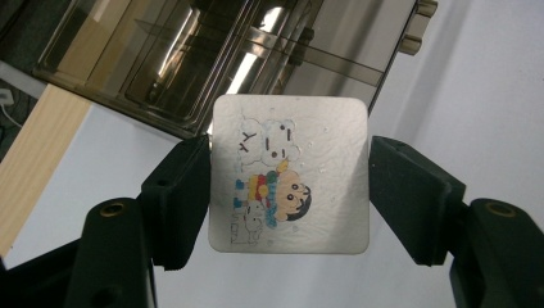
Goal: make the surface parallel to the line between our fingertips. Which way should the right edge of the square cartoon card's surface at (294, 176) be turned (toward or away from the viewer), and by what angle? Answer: turn it away from the viewer by 1°
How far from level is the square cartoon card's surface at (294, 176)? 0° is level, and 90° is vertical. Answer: 12°
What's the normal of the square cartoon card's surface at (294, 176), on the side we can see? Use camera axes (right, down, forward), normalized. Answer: x=-0.01, y=-0.09, z=-1.00
